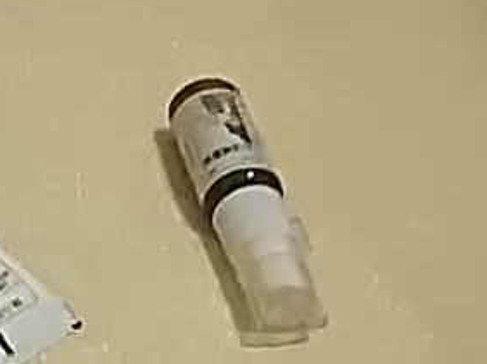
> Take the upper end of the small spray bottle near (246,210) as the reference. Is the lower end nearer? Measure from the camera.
yes
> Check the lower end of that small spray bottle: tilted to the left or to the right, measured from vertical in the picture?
to the right
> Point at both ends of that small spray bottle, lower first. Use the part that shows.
(298,341) and (191,80)
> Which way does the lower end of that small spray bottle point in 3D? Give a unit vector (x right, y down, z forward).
x=0.31, y=0.75, z=-0.58
